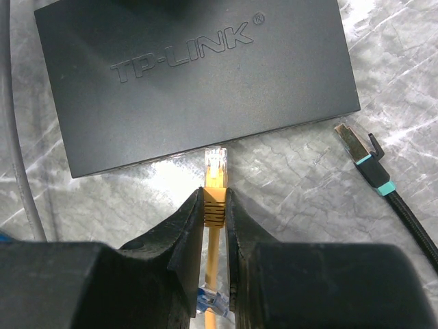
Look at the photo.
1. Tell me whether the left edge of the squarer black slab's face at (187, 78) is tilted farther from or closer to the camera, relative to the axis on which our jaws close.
Farther
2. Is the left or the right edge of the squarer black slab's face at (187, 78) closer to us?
Right
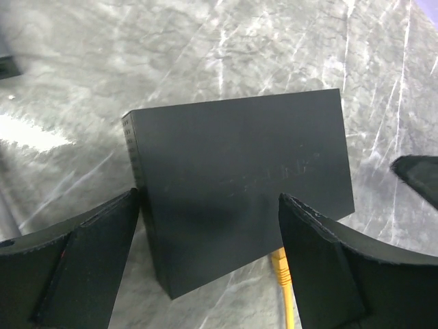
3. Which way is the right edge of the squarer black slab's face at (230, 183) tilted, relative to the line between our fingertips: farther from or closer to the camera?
Farther
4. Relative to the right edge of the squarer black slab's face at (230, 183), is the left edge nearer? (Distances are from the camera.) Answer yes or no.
Yes
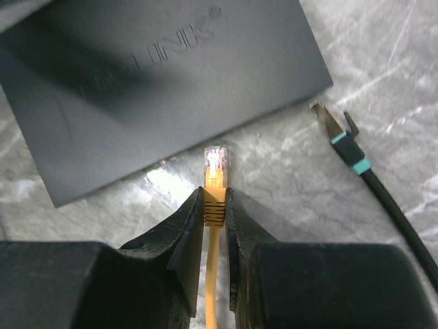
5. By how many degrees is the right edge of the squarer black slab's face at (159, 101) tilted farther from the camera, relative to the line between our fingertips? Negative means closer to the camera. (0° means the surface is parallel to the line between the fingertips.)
-6
